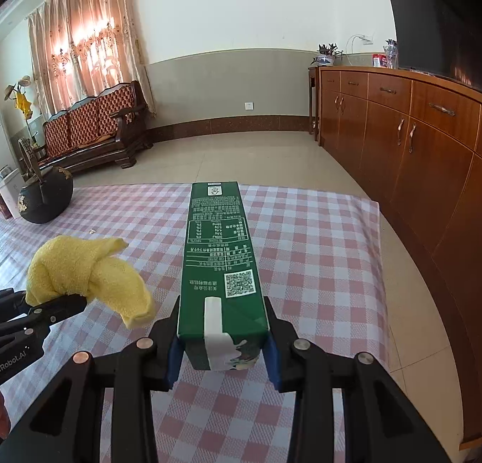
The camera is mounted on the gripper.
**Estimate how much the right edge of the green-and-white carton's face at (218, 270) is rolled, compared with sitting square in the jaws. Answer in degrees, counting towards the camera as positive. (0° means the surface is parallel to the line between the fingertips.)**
1

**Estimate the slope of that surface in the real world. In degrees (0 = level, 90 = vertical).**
7°.

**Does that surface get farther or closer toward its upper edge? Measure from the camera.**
Farther.

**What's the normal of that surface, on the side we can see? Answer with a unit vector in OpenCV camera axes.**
x=0.04, y=-0.75, z=-0.66

